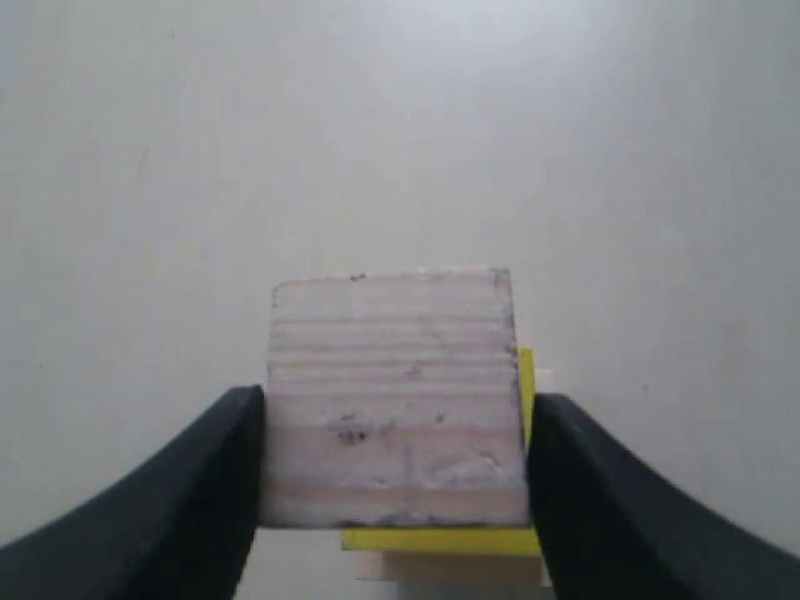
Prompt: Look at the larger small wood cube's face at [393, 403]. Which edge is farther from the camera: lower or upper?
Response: Upper

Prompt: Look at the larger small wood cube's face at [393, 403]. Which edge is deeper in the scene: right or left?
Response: Left

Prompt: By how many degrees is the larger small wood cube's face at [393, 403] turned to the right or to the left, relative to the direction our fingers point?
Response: 13° left

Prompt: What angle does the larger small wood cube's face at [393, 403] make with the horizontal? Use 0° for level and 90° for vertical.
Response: 4°

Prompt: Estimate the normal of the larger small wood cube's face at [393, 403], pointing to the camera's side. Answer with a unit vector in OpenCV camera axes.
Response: [-0.17, -0.30, -0.94]

